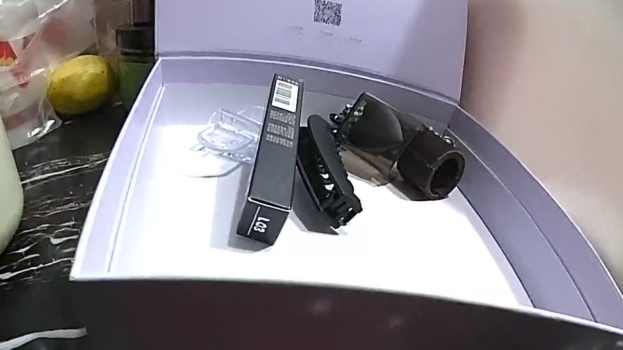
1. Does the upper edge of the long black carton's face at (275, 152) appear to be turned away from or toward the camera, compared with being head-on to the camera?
away
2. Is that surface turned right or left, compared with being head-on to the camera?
right
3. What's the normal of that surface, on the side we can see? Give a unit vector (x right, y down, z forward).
[0.33, -0.70, -0.64]
